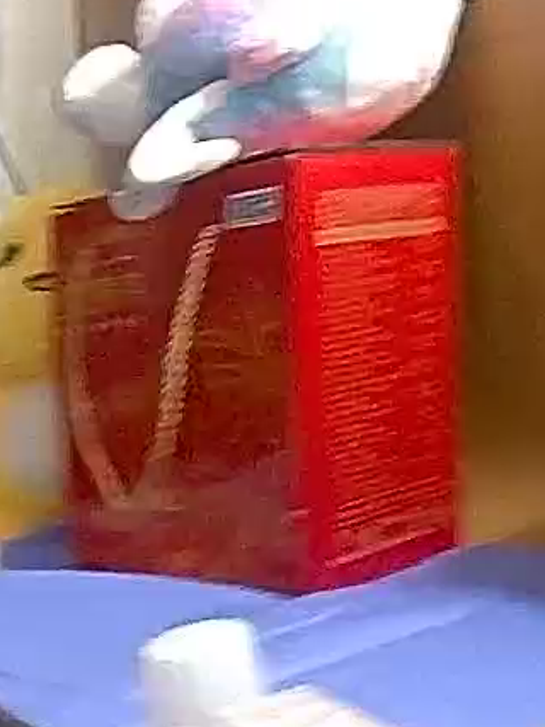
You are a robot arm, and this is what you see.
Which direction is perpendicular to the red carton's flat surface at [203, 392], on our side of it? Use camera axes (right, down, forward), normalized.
x=-0.75, y=0.11, z=-0.66

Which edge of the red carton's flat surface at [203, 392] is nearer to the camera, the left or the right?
the right edge

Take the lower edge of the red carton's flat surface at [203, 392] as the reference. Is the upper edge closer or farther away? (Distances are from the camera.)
closer

